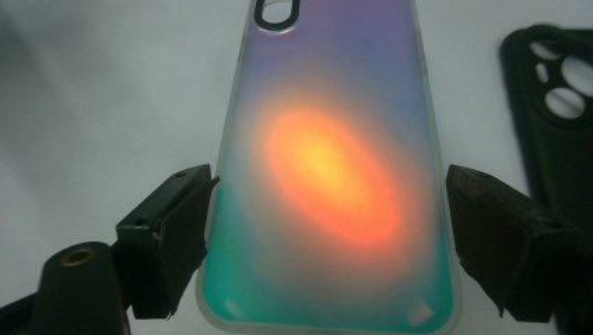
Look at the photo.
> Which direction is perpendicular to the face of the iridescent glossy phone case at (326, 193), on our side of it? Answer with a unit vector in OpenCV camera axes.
x=-0.06, y=-0.35, z=-0.93
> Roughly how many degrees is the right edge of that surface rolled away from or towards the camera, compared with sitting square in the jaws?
4 deg towards
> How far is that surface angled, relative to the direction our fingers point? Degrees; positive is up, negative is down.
39
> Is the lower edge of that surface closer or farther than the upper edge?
Closer
